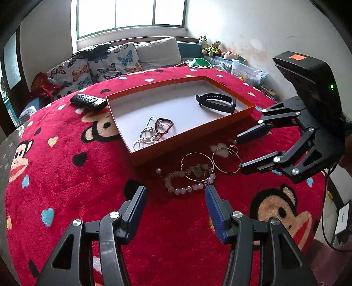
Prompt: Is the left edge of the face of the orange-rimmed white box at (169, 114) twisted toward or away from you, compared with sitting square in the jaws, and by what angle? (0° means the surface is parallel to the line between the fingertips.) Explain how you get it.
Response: Normal (right, down, forward): (0.07, -0.67, -0.74)
Line between the fingertips: (1.00, 0.01, 0.01)
Result: toward me by 3°

